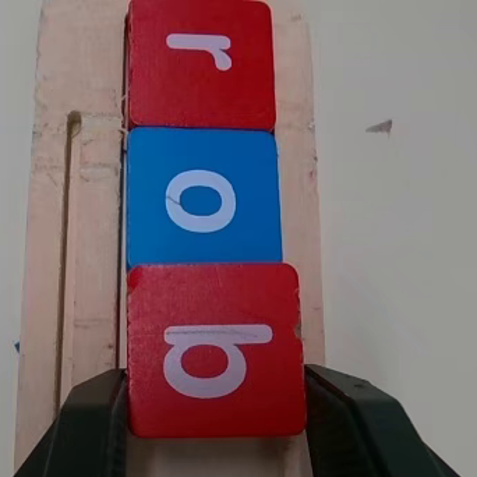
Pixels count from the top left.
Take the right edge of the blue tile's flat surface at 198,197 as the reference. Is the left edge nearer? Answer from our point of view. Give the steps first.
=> Normal (right, down, forward): (0.22, -0.30, -0.93)
Result: Yes
